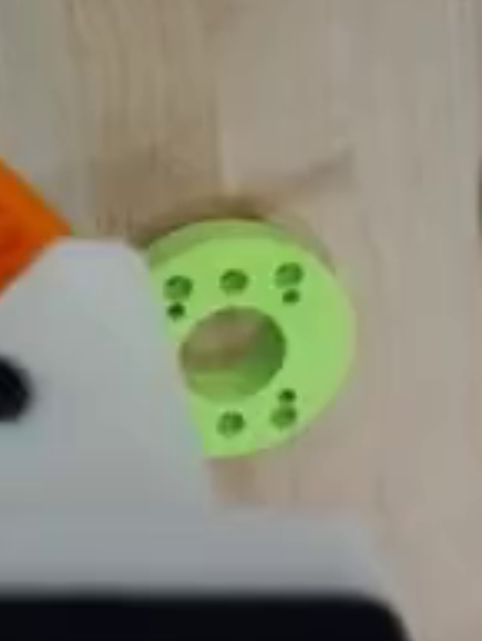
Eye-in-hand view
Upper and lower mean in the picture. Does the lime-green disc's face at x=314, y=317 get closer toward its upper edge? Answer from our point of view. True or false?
True.
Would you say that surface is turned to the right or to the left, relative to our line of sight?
Right.
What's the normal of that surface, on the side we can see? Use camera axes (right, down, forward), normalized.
(0.38, 0.48, -0.79)
